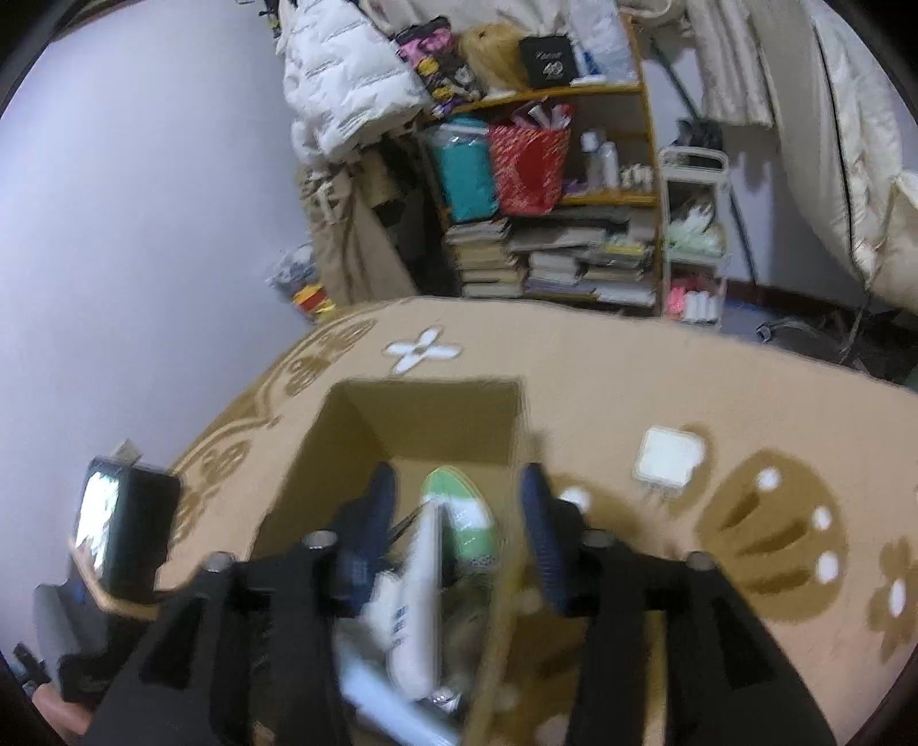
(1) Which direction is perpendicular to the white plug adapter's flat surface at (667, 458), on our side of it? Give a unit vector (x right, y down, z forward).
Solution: [-0.29, -0.70, -0.65]
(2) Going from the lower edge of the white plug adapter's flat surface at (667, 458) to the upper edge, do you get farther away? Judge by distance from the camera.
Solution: yes
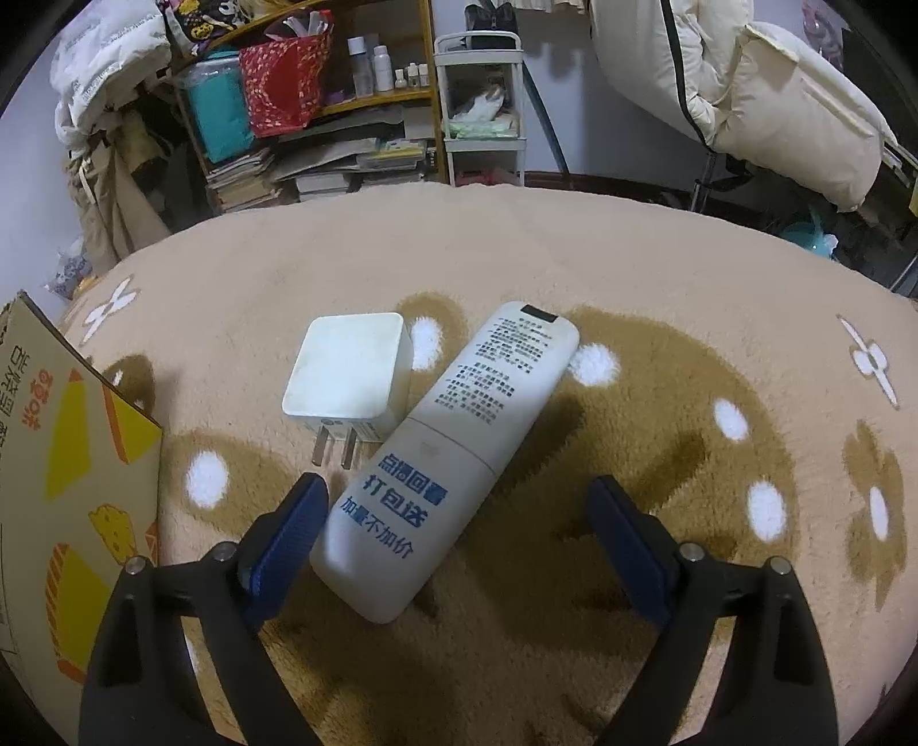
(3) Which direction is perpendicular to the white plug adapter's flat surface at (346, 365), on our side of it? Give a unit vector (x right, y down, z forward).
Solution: [-0.07, -0.54, -0.84]
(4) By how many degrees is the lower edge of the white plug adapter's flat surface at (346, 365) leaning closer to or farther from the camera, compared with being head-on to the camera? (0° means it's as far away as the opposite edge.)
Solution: closer to the camera by 36 degrees
